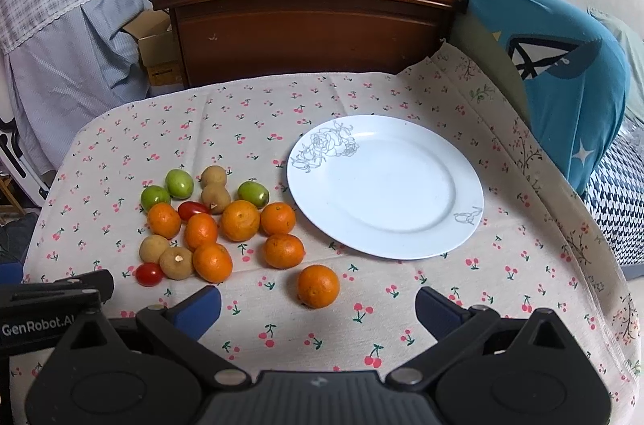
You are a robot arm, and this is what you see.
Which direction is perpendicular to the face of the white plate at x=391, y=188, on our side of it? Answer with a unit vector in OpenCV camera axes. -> x=0.03, y=-0.62, z=-0.78
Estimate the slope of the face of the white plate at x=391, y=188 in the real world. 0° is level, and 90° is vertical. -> 1 degree
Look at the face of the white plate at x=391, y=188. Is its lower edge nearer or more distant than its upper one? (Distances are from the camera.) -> Nearer
